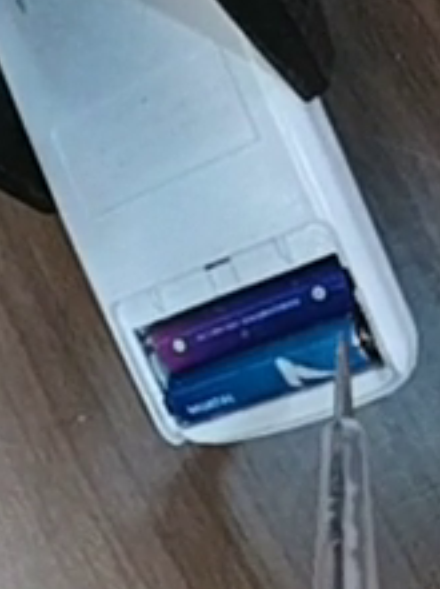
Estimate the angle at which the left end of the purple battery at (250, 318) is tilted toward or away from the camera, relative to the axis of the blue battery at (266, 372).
0°.

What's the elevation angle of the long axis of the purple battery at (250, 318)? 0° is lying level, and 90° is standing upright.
30°.

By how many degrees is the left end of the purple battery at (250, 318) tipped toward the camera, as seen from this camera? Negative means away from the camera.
-27

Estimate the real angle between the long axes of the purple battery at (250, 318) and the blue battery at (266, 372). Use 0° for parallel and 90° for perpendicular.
2°.

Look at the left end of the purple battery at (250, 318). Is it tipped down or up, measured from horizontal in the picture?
Down.

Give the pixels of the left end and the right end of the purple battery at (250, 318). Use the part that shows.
(150, 355) and (350, 280)

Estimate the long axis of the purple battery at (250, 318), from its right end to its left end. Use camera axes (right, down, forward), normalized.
(-0.82, 0.32, 0.47)

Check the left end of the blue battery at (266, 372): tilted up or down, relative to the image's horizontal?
Down.

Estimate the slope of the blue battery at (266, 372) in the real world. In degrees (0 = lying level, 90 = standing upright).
31°.

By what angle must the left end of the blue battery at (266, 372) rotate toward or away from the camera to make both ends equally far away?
Turn it toward the camera by 28°.

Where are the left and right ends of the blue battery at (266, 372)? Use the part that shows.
(168, 409) and (363, 334)

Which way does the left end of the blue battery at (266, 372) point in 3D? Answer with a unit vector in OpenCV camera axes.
(-0.81, 0.36, 0.47)

